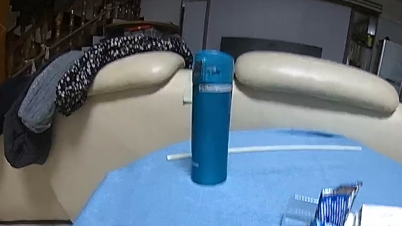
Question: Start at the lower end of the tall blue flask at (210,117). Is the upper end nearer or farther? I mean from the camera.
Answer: Nearer

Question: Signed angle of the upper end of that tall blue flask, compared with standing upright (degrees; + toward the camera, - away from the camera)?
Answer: 3

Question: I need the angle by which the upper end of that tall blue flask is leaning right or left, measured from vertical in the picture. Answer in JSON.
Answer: {"direction": "right", "degrees": 2}

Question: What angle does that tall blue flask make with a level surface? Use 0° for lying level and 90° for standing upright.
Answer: 87°

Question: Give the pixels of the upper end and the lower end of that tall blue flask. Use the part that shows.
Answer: (214,49) and (209,185)

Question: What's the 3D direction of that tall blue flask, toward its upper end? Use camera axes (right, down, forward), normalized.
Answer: [-0.01, -0.97, -0.24]

